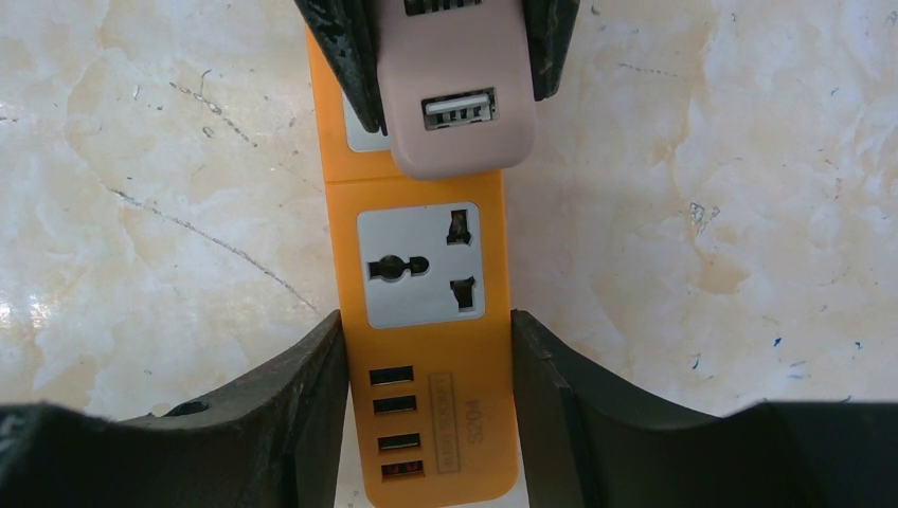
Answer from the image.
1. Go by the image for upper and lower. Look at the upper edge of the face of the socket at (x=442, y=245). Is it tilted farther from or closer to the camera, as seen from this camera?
closer
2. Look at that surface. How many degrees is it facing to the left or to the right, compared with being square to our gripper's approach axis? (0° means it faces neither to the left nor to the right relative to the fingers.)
7° right
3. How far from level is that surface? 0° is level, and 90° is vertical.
2°
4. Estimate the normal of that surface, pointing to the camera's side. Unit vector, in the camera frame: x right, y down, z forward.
(0.10, 0.18, -0.98)
